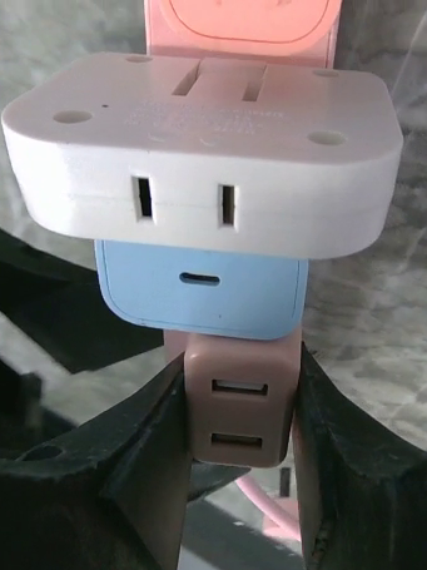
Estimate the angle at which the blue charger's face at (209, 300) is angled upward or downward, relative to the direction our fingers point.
14° up

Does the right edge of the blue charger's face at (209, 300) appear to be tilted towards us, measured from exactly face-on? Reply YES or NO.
YES

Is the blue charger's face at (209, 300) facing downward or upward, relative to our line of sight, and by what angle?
37° down

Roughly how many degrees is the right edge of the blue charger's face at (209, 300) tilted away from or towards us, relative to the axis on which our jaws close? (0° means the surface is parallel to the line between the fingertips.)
5° towards

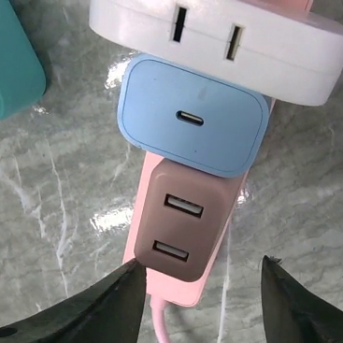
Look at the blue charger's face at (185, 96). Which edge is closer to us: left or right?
Right

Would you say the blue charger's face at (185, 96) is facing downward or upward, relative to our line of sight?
Down

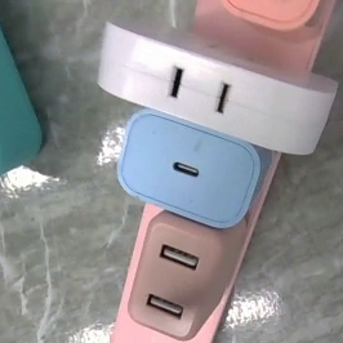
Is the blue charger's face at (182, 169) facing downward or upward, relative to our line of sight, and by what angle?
7° down

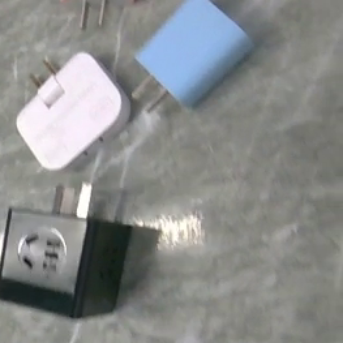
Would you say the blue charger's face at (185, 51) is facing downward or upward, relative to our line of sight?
Up

